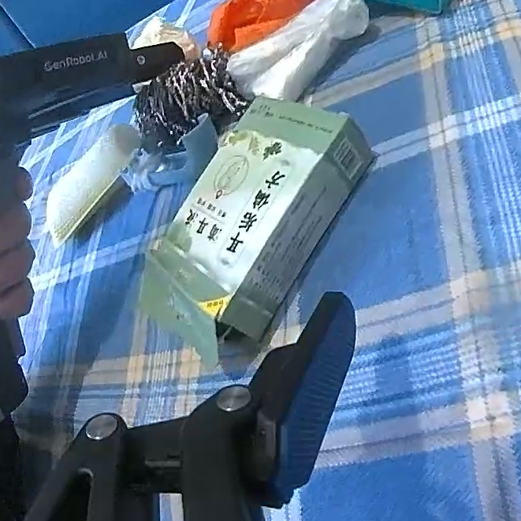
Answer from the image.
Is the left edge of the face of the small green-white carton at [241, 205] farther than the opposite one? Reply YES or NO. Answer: YES
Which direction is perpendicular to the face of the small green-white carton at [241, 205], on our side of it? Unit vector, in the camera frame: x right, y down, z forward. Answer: [-0.60, -0.39, -0.69]
